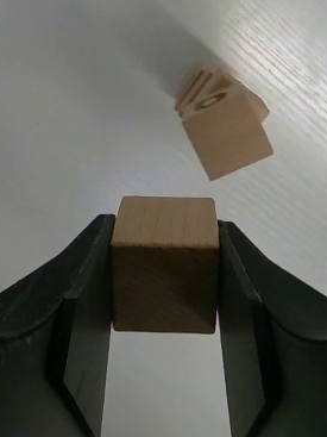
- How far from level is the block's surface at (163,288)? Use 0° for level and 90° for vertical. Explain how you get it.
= Normal (right, down, forward): x=-0.06, y=0.48, z=-0.87
Up: x=-0.07, y=0.45, z=-0.89
Result: 2°.
